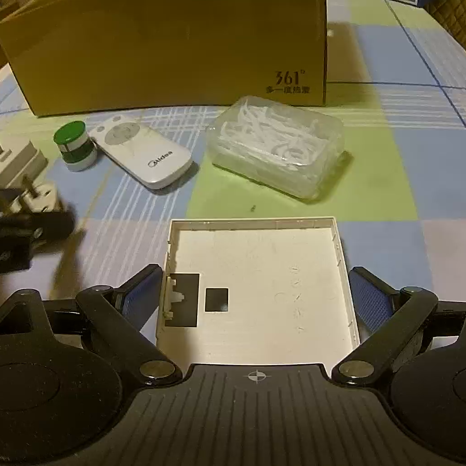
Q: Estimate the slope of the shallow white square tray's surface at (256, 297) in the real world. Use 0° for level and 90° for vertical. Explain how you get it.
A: Normal (right, down, forward): [-0.06, -0.56, -0.83]
Up: [-0.14, -0.59, -0.80]
Result: 5 degrees
